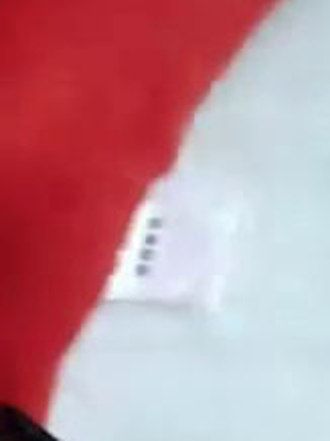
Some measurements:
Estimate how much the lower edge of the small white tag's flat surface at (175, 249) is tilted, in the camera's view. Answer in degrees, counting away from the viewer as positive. 14
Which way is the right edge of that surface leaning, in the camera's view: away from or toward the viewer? away
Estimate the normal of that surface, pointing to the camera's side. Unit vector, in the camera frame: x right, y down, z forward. x=0.15, y=0.21, z=-0.97
